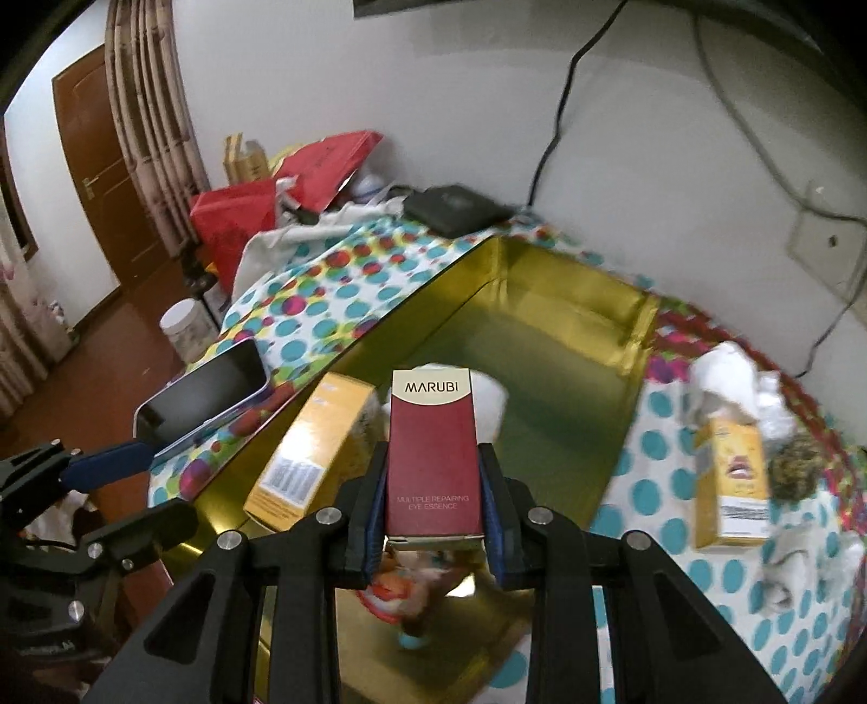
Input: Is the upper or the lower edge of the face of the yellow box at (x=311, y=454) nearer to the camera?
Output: lower
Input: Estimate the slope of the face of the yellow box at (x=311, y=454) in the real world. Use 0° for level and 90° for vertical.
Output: 3 deg
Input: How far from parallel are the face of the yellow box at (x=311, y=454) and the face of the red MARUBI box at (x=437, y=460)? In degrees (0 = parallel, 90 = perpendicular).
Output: 3 deg
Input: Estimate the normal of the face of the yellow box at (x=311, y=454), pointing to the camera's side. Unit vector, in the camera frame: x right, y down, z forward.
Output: (0.00, -0.68, -0.73)
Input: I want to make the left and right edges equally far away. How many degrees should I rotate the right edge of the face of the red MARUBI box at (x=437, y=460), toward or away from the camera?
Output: 0 deg
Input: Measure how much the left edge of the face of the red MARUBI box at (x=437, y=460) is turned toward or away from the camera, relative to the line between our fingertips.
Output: away by 1 deg
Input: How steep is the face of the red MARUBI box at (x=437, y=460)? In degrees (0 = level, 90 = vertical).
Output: 3 deg
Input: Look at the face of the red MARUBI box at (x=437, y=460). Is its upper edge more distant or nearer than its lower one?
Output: more distant
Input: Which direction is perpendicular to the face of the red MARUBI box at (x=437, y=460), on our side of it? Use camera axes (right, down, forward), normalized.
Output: (-0.01, -0.64, -0.77)
